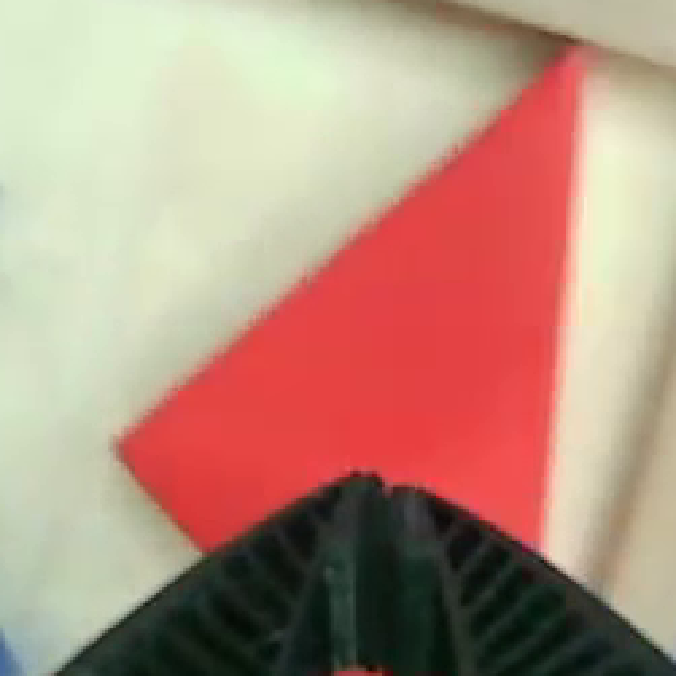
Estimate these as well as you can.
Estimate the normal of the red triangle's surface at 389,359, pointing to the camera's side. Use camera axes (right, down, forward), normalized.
(-0.16, 0.19, -0.97)
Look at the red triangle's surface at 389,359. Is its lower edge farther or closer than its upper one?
farther
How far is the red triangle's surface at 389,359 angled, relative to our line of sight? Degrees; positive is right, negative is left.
-7
